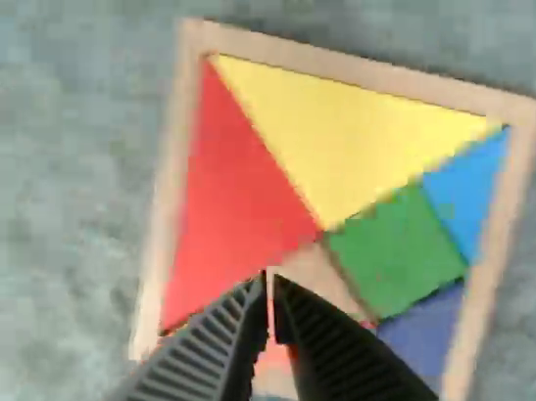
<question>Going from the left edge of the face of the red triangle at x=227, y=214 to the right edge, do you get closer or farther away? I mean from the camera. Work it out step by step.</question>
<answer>Normal (right, down, forward): (-0.21, 0.06, -0.98)
Result: Closer.</answer>
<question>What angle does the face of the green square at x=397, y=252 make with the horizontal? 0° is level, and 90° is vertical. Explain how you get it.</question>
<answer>Normal (right, down, forward): (-0.16, 0.07, -0.99)
Up: (-0.18, 0.08, -0.98)
Result: 1°.</answer>
